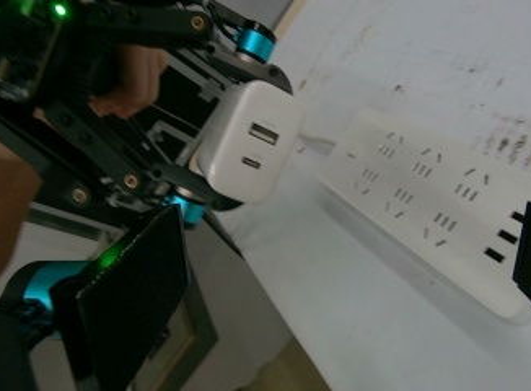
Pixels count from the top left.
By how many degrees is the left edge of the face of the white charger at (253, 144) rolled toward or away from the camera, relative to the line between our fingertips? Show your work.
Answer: Normal (right, down, forward): (0.19, 0.23, -0.95)
Line between the fingertips: (0.99, 0.01, -0.12)
Result: 18° toward the camera
